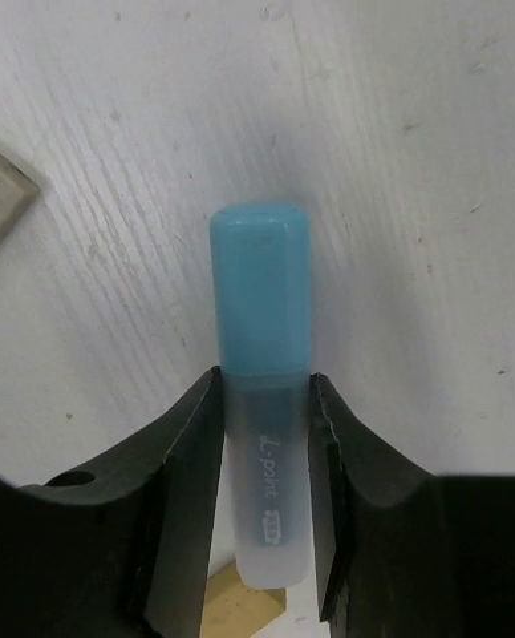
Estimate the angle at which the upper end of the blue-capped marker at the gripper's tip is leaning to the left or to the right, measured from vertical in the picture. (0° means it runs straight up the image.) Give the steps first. Ends: upper (256, 204); lower (271, 588)
Result: Left by 2°
